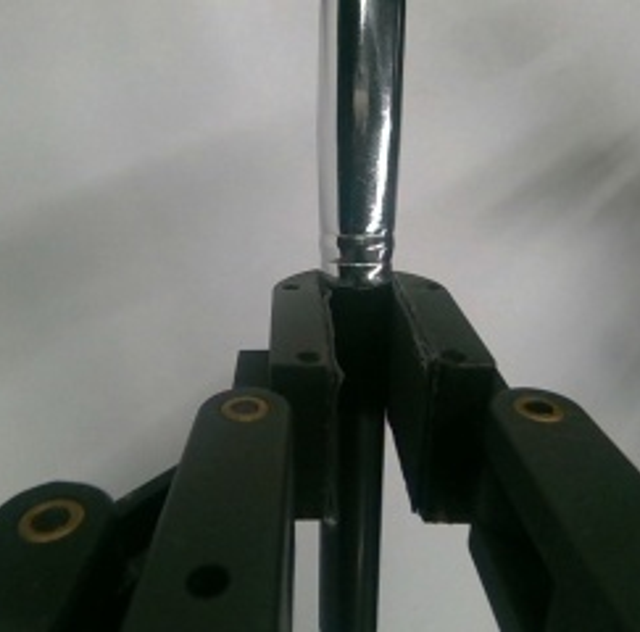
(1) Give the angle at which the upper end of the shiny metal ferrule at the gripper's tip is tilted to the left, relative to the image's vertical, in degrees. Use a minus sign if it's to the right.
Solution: -2
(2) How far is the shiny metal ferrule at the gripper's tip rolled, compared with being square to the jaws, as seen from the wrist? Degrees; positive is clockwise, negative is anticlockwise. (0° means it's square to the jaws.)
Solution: 1
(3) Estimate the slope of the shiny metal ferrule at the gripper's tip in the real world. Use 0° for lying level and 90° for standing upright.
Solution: 20 degrees
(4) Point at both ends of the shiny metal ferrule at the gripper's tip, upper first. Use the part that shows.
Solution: (366, 0) and (355, 285)
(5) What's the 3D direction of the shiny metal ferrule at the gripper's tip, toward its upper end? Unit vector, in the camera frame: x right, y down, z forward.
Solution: (0.03, -0.99, -0.16)
